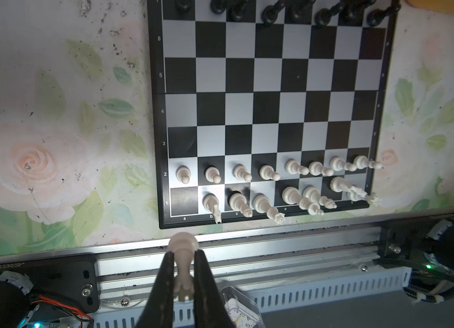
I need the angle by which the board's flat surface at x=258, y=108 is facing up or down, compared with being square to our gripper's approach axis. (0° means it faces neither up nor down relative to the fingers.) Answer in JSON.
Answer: {"direction": "up", "degrees": 17}
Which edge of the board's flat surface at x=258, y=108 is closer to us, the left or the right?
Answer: the left edge
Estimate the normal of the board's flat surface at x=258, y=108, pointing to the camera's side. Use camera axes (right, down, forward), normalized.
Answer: x=0.34, y=0.20, z=-0.92
